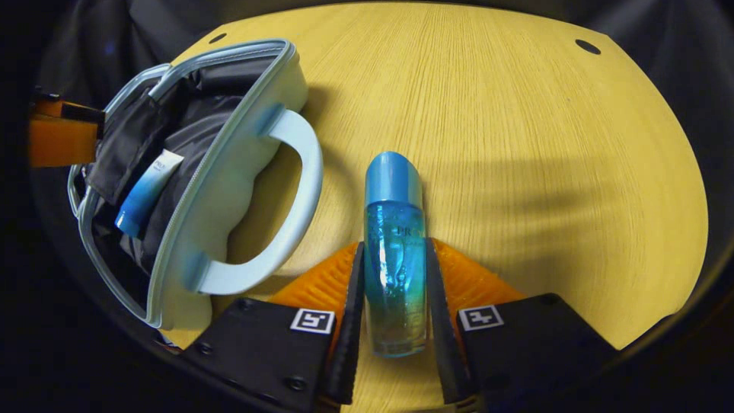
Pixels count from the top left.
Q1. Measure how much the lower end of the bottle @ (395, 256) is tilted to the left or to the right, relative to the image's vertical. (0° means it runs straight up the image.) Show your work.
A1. Ends: lower (400, 356); upper (391, 151)
Result: 3° right.

